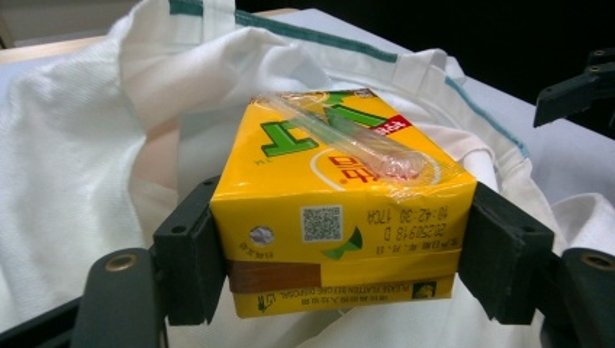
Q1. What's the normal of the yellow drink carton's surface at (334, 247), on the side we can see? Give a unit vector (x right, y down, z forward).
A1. (0.05, 0.37, -0.93)

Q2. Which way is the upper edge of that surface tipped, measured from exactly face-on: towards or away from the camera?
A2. Towards.

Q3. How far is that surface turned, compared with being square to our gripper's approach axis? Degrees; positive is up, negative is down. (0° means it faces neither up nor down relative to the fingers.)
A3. -4

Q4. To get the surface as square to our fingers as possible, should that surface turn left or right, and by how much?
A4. Turn it 3° left.

